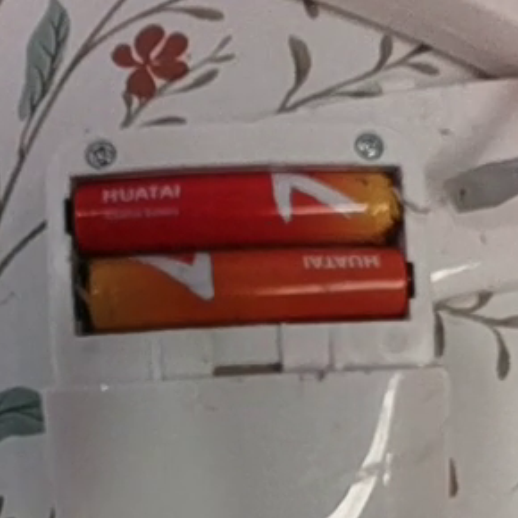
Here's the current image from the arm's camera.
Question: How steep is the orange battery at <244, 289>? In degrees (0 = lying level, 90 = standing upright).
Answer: 3 degrees

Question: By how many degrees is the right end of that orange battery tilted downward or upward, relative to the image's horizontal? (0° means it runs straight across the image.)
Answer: 2 degrees up

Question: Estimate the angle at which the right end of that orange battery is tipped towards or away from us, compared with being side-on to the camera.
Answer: 3 degrees away

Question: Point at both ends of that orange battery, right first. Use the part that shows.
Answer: <407, 285> and <81, 299>

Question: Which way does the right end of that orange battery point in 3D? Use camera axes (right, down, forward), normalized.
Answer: [1.00, -0.04, 0.08]

